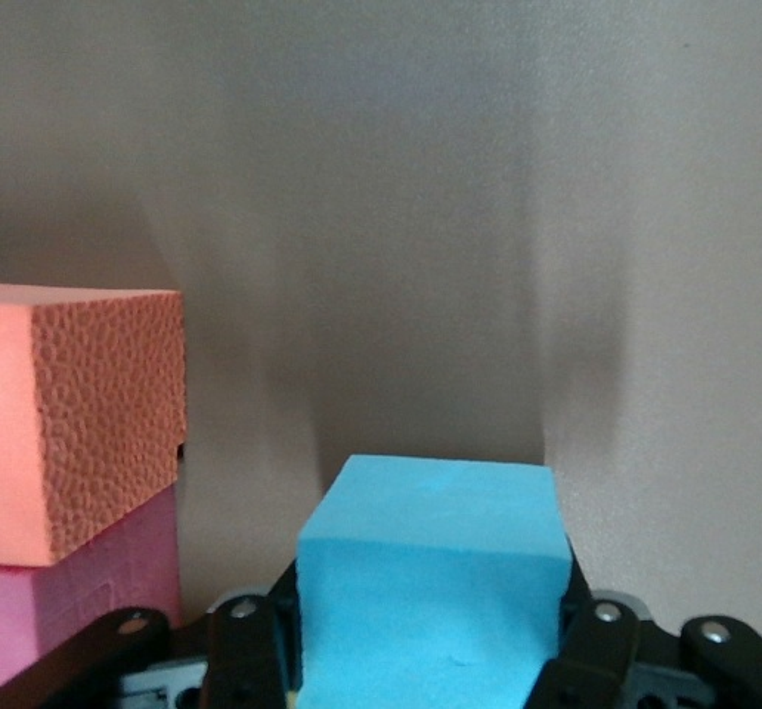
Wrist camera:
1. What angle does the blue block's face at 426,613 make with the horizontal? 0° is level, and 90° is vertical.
4°.
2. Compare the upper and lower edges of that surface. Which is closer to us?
The upper edge.
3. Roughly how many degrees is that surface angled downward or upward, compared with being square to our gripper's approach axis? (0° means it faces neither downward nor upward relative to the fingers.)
0°.
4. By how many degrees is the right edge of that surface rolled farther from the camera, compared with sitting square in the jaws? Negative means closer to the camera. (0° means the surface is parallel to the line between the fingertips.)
-1
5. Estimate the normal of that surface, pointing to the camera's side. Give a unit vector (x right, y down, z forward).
x=-0.18, y=0.08, z=-0.98
